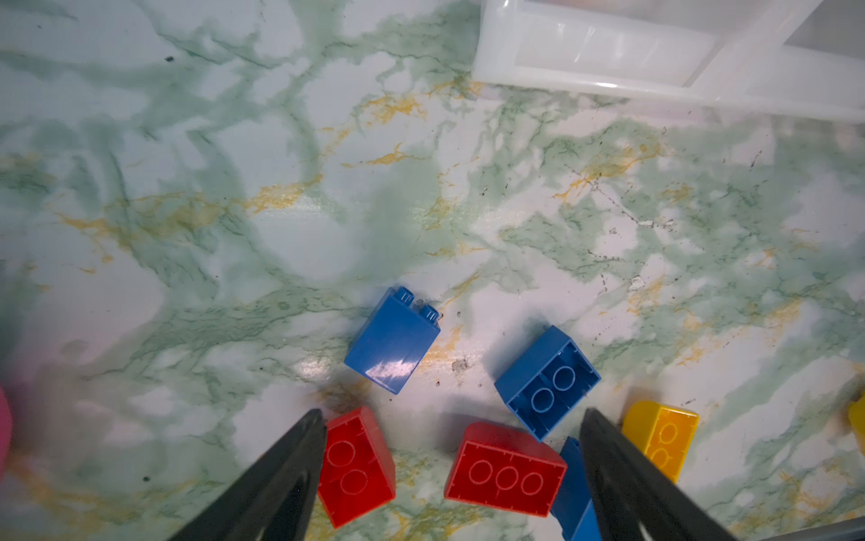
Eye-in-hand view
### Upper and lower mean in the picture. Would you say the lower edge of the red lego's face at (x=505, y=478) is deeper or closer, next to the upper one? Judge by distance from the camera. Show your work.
Normal (right, down, forward): [0.12, 0.17, -0.98]
Result: deeper

